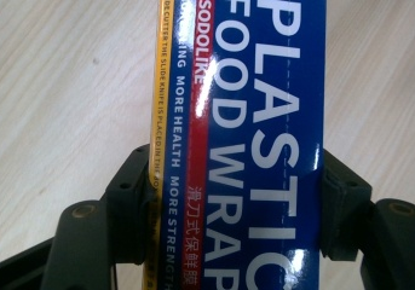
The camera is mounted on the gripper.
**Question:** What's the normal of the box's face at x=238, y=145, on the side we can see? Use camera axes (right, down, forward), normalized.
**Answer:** [0.08, -0.07, -0.99]

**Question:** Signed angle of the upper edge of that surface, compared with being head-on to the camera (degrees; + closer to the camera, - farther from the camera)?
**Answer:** -4

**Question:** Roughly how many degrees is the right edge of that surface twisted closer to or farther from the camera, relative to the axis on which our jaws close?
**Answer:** 3 degrees farther

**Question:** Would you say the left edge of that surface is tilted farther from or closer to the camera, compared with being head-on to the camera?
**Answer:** closer

